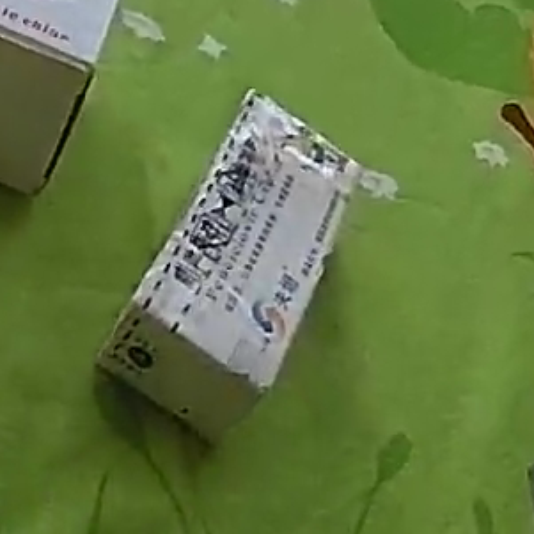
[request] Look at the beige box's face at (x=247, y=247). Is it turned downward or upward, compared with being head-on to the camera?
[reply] up
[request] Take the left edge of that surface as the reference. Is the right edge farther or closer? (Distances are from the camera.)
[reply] farther
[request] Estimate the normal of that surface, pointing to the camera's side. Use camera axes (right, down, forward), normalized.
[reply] (0.45, -0.54, -0.71)
